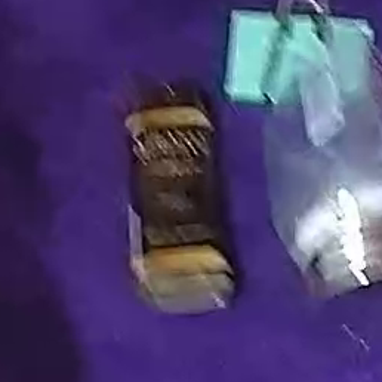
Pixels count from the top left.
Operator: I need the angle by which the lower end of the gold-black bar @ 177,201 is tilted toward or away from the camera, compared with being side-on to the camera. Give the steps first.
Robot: Ends: lower 190,315; upper 165,87
Axis, upper to lower (right, down, forward): (0.09, 0.68, -0.72)
Result: Toward the camera by 47°.
